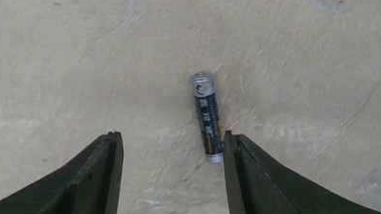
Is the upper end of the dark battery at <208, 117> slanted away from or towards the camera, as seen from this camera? Towards
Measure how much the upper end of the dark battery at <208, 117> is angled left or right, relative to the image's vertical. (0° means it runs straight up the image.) 9 degrees left
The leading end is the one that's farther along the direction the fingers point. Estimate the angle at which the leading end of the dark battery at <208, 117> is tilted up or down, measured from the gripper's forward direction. 54 degrees up
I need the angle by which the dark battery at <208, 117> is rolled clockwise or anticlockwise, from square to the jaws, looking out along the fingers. 11 degrees anticlockwise
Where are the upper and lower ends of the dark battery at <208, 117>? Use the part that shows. <201, 71> and <215, 163>
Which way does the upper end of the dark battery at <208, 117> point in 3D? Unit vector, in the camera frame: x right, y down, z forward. x=-0.15, y=-0.94, z=-0.29
